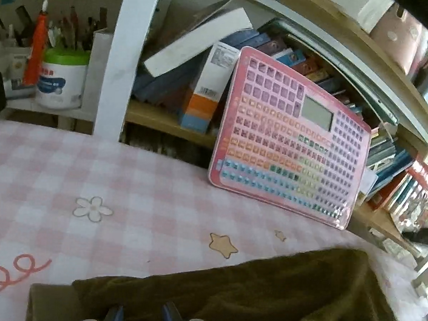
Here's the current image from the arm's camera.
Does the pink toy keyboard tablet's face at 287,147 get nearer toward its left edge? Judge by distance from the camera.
Yes.

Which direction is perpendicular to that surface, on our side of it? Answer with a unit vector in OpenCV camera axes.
x=0.35, y=0.08, z=-0.93

